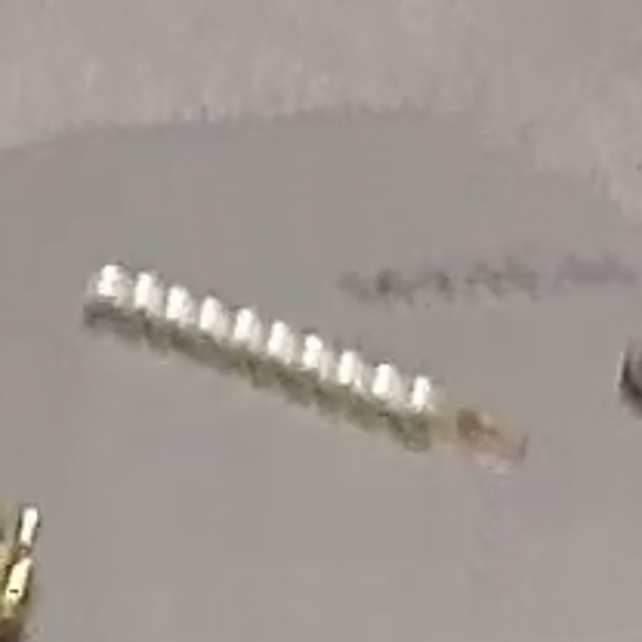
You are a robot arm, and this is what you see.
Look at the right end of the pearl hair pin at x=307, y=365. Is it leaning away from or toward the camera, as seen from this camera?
Toward
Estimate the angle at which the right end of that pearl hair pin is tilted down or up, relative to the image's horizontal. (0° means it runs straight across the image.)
21° down
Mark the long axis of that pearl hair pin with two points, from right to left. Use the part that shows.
x=521, y=452 and x=91, y=286
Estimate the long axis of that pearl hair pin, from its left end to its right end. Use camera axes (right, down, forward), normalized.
(0.88, 0.32, -0.35)
